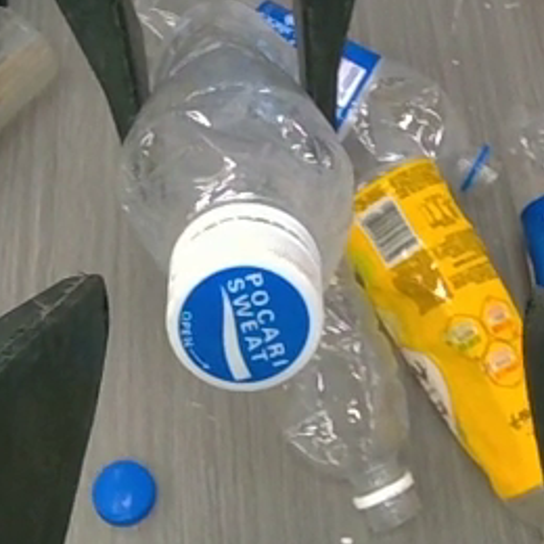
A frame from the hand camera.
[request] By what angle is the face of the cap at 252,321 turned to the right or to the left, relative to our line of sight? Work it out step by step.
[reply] Normal (right, down, forward): (0.06, 0.32, -0.95)
Result: right by 2 deg
